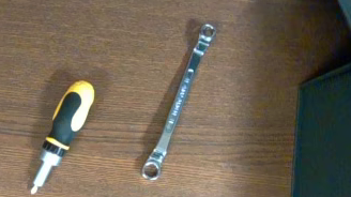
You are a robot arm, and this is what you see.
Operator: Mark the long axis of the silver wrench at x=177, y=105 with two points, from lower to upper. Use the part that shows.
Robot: x=149, y=179 and x=209, y=24
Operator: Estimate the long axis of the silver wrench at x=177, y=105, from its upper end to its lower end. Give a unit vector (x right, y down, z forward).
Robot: x=-0.33, y=0.90, z=-0.30
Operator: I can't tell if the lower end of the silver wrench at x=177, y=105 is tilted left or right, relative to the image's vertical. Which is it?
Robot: Left.
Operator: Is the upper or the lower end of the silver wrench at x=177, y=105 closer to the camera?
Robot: Lower.
